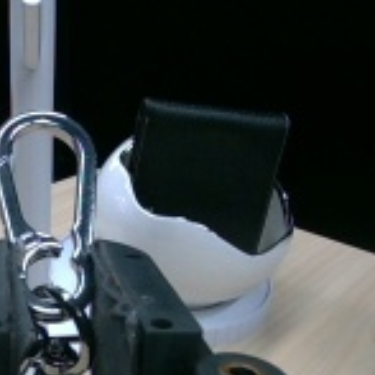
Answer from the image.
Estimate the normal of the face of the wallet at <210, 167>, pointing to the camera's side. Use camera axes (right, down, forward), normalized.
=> x=0.27, y=0.21, z=-0.94
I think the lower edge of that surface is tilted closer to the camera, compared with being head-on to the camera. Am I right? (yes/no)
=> no
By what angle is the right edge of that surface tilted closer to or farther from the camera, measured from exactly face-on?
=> farther by 18°
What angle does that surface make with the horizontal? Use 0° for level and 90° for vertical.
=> 79°
